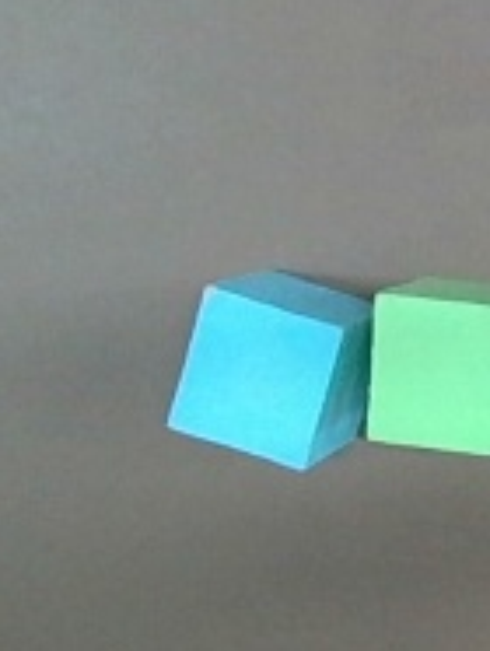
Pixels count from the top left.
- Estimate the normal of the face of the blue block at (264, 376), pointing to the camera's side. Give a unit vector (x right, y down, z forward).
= x=-0.46, y=0.04, z=-0.88
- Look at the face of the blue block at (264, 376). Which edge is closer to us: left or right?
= Right
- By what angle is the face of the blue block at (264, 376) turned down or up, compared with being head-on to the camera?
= Down by 5°
